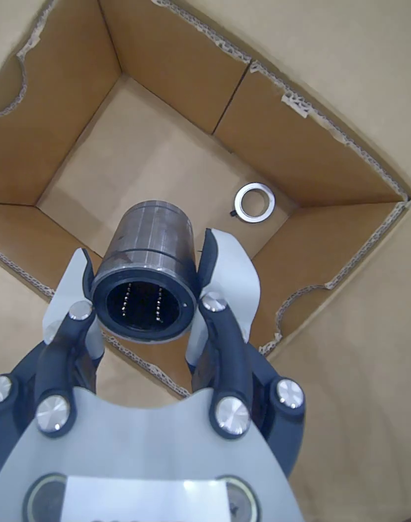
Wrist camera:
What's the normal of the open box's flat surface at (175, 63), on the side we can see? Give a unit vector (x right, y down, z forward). [-0.61, 0.79, 0.06]
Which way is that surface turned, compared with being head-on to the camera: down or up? down
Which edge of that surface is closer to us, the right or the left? right
